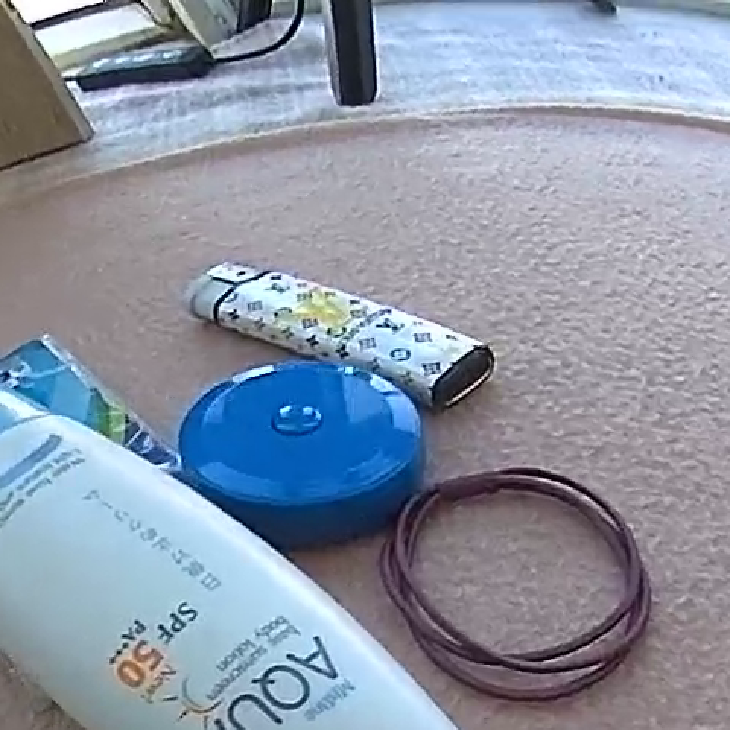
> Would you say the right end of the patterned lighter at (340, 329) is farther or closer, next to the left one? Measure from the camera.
closer
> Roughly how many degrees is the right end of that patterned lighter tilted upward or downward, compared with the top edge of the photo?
downward by 20°
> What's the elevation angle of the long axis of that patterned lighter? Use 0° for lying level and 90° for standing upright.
0°
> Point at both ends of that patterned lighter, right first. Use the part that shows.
(486, 389) and (190, 283)
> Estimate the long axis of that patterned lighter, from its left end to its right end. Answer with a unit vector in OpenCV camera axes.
x=0.74, y=0.28, z=-0.62
